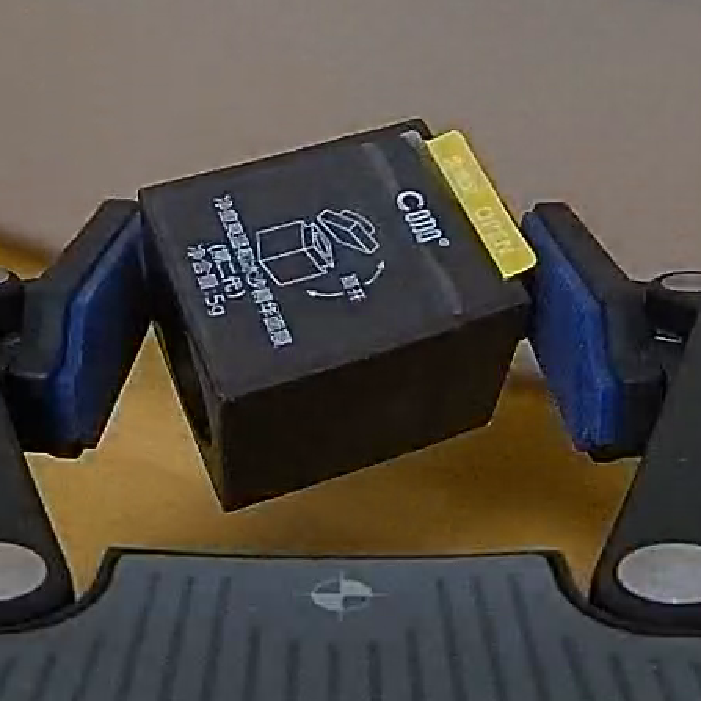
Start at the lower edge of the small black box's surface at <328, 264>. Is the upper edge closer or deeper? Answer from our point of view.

deeper

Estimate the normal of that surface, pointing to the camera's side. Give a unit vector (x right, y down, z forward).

x=0.04, y=-0.51, z=-0.86

